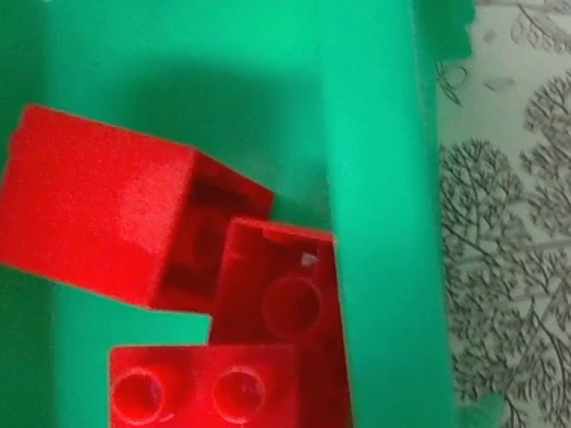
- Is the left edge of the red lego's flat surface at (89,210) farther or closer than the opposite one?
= farther
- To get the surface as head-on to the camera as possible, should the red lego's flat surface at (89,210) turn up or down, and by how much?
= turn it 14° down
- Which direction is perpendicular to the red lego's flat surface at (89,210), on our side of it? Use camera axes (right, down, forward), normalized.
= x=-0.39, y=-0.21, z=-0.90
